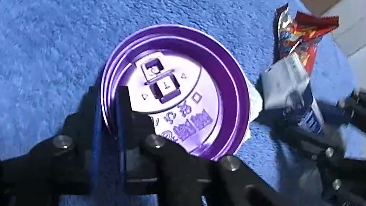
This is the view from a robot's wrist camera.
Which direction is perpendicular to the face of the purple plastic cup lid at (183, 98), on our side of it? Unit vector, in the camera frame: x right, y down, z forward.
[0.42, -0.17, -0.89]

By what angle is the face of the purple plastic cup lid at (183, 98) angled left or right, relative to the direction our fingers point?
10 degrees right.

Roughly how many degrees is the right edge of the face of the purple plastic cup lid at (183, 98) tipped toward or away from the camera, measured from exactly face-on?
25 degrees away from the camera.

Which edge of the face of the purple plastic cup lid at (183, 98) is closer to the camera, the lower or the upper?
The lower edge.

